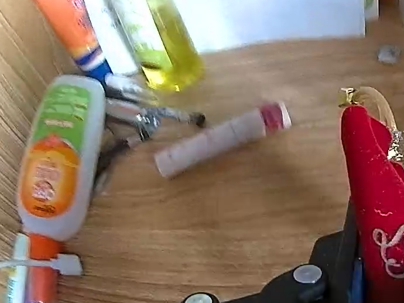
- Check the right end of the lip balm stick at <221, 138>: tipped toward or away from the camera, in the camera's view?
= Toward
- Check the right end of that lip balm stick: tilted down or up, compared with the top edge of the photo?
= Up
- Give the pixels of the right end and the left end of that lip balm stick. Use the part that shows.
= <287, 111> and <156, 167>
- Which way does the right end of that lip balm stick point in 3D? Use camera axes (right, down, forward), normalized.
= [0.90, -0.37, -0.22]
